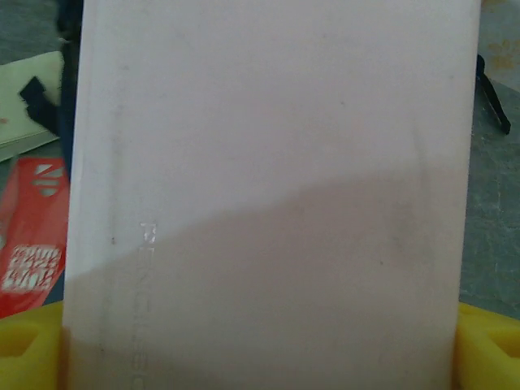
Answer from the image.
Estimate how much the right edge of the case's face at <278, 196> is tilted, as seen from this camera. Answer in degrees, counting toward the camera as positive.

-4

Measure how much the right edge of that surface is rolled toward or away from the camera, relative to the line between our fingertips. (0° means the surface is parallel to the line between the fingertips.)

away by 1°

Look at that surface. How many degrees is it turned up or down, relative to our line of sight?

up by 3°

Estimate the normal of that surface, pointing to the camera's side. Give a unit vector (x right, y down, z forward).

[0.01, -0.05, -1.00]

